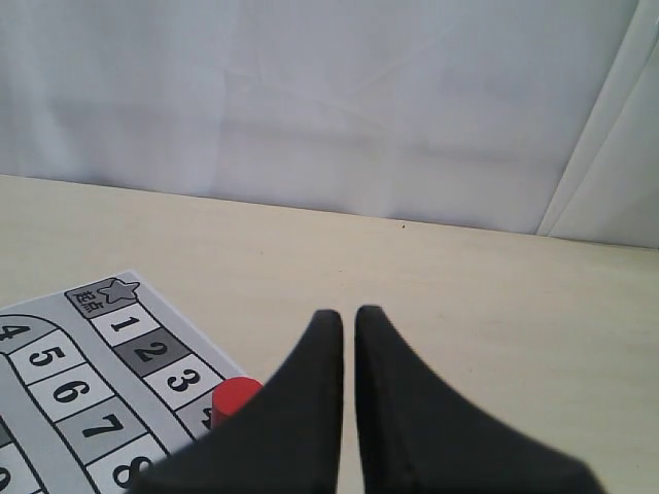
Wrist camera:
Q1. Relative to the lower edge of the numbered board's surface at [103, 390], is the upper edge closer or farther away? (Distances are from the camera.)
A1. Farther away

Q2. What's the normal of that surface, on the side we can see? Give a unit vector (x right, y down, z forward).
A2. (0.12, -0.88, -0.47)

